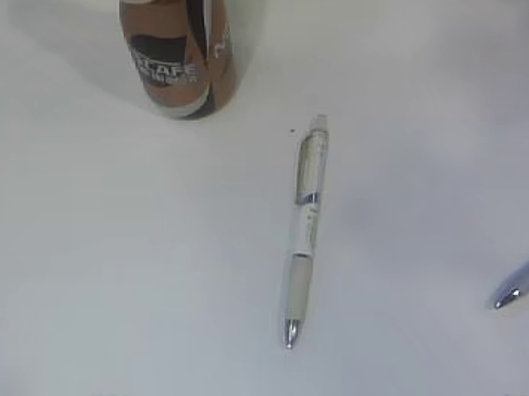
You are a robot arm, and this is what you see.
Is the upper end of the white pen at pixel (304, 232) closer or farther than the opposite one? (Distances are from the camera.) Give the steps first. Ends: upper (318, 114); lower (291, 348)
Axis, lower to upper (right, down, forward): x=0.13, y=-0.91, z=0.38
Result: Farther
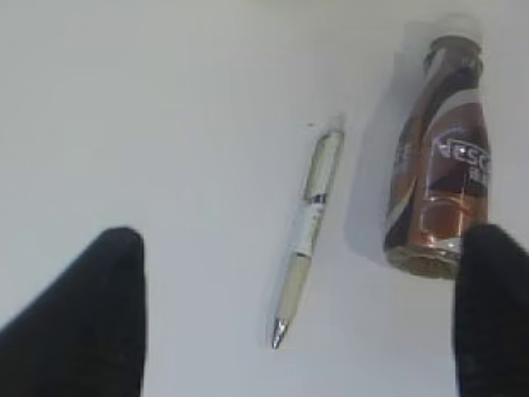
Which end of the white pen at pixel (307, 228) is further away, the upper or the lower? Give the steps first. Ends: lower (276, 349); upper (337, 114)
Axis, upper to lower (right, down, forward): x=-0.27, y=0.92, z=-0.28
Result: Upper
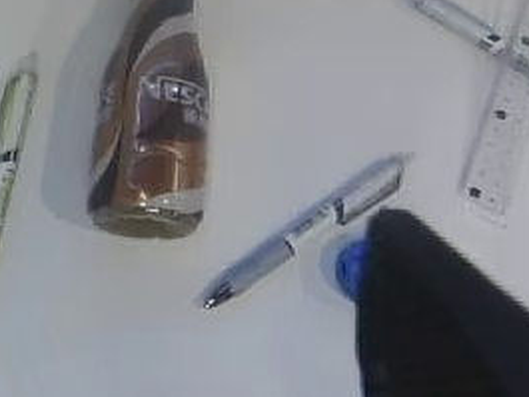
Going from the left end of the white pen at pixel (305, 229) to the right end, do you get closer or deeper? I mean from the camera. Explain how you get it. Ends: right (411, 158); left (201, 301)
Axis, left to right (right, down, forward): x=0.77, y=-0.51, z=0.38
Result: Deeper
